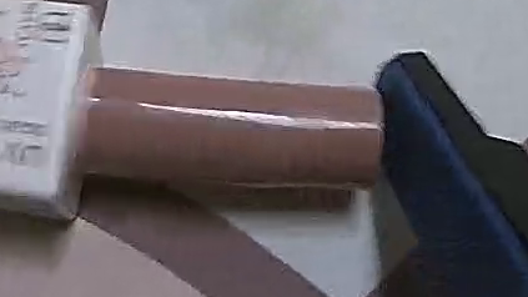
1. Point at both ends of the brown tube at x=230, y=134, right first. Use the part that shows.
x=381, y=138 and x=79, y=123
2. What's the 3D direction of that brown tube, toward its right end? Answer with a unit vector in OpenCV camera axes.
x=0.99, y=0.06, z=0.08
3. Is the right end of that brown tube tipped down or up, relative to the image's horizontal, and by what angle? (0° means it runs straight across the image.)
down by 3 degrees
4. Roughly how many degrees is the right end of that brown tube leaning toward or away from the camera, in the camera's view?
away by 2 degrees
